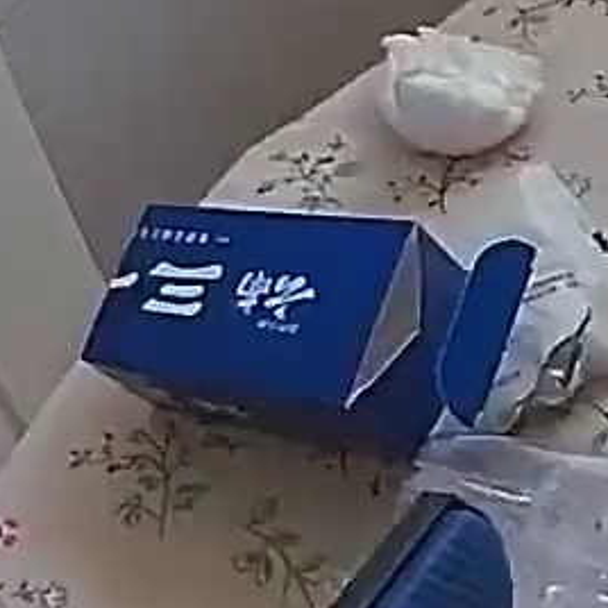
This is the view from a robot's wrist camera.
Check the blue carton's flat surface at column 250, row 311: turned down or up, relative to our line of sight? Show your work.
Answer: Normal (right, down, forward): (-0.50, -0.53, -0.69)
Result: Up.
